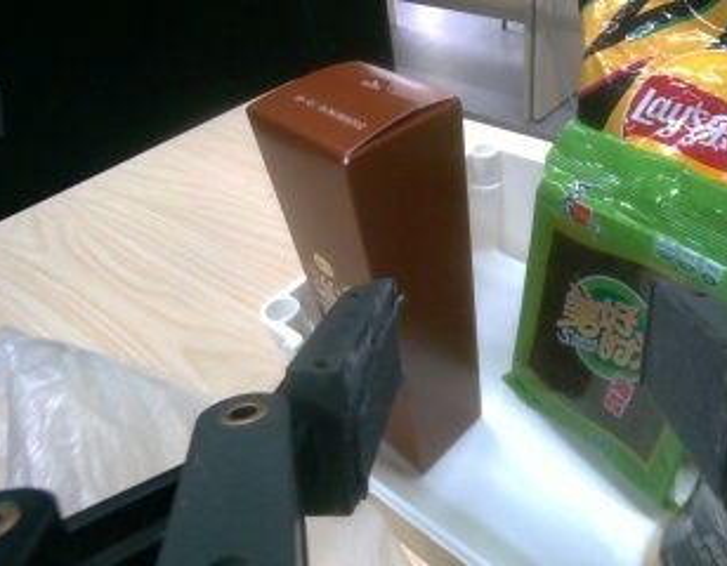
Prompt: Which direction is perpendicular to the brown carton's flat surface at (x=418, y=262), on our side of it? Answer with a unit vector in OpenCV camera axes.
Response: (0.59, 0.44, -0.68)

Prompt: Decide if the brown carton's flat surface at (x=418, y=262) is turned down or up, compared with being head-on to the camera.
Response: down

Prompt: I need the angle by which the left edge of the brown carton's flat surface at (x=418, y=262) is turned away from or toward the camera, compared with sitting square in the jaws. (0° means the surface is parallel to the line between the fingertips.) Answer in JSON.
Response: {"direction": "toward", "degrees": 46}

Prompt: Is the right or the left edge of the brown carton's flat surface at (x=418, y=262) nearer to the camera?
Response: the left edge

